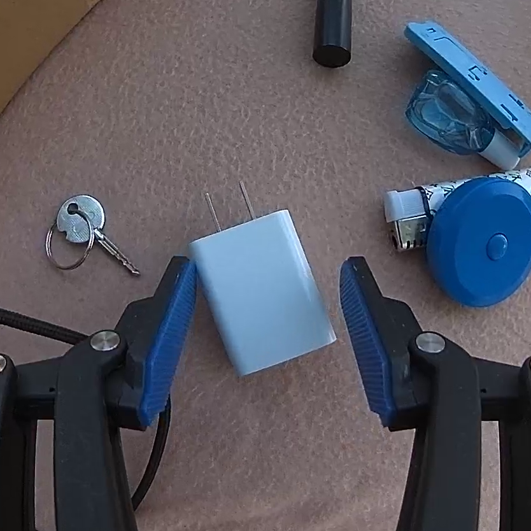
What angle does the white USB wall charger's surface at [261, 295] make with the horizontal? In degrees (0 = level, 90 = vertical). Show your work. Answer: Normal (right, down, forward): (0.02, -0.06, -1.00)
Up: (0.01, -0.09, -1.00)
Result: 2°
